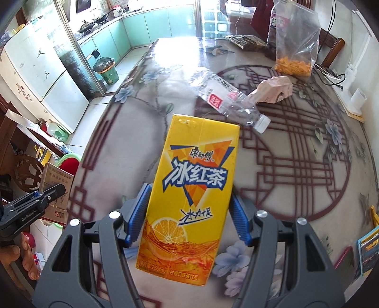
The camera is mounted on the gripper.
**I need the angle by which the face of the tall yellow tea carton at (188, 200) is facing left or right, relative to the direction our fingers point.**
3 deg left.

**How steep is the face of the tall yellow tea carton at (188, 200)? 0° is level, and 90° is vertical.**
9 deg.

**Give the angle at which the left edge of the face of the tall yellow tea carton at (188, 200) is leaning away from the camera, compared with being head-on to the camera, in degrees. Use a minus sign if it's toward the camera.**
2

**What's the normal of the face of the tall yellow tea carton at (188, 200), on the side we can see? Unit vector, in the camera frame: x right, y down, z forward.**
x=-0.03, y=-0.29, z=-0.96

